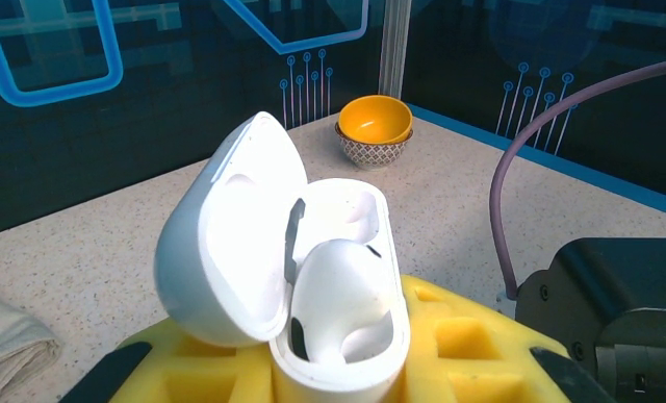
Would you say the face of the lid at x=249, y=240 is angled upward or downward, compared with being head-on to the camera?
up
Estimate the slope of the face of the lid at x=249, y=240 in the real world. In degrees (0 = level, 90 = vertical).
59°
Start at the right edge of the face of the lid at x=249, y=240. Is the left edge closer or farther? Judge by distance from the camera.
closer
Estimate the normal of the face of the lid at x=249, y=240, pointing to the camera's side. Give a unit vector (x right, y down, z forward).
[0.87, -0.42, -0.25]
